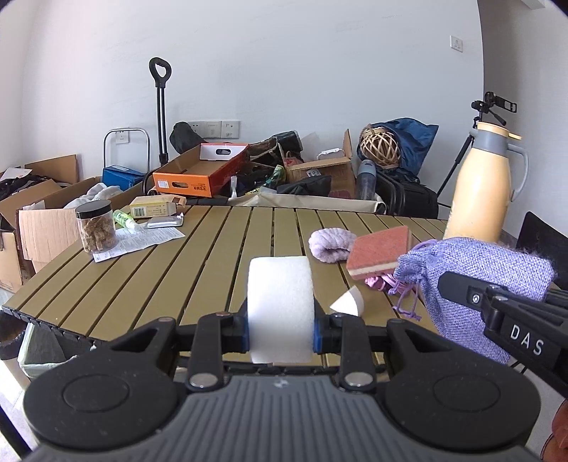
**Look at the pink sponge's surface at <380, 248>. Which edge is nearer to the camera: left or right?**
Right

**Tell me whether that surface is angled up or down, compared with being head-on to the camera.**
Up

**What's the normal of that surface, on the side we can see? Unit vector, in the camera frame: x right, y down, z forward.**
(-0.57, -0.70, -0.42)

